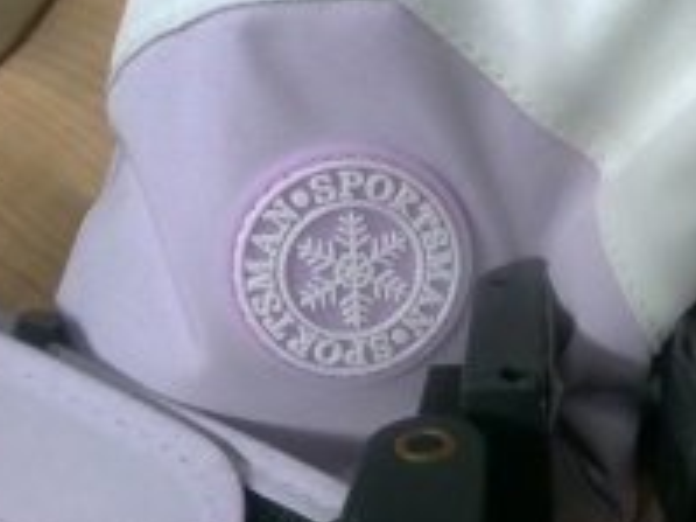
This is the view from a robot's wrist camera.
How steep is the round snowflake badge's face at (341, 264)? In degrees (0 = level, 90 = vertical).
45 degrees.
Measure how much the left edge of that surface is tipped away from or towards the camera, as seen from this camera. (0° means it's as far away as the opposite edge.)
5 degrees away from the camera.
